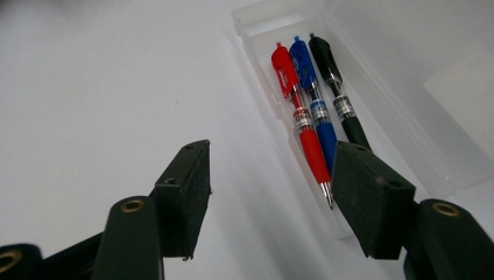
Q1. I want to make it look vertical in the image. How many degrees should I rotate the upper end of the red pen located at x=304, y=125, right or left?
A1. Turn it 19° right.

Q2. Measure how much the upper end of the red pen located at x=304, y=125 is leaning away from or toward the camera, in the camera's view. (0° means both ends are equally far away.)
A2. 33° away.

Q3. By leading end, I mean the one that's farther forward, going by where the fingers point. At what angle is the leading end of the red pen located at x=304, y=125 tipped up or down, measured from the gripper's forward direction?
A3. 42° up.

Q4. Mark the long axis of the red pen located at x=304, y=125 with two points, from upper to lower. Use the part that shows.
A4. x=276, y=44 and x=332, y=206

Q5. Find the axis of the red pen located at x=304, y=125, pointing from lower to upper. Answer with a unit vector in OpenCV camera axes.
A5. (-0.17, -0.85, 0.50)

